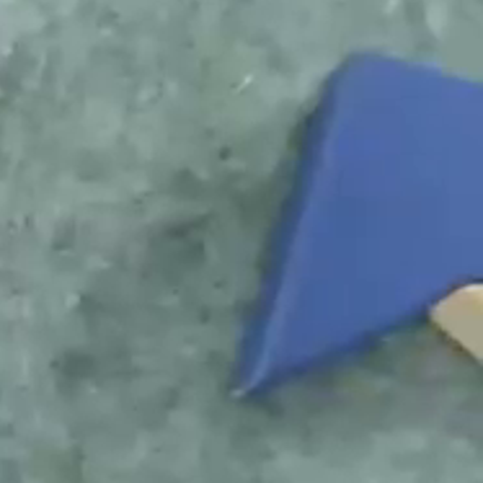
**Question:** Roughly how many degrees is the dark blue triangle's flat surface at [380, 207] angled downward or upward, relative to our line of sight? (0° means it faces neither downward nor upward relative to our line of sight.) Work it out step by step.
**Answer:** Normal (right, down, forward): [0.29, -0.37, -0.88]
Result: 25 degrees up

